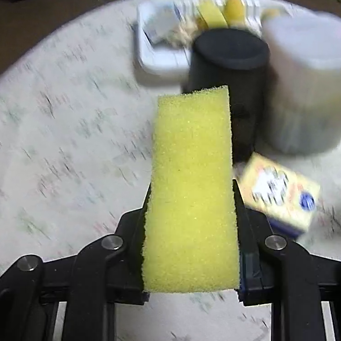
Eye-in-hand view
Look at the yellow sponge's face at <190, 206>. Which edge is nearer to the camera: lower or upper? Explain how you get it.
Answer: Normal (right, down, forward): x=-0.24, y=-0.37, z=-0.90
Result: Lower.
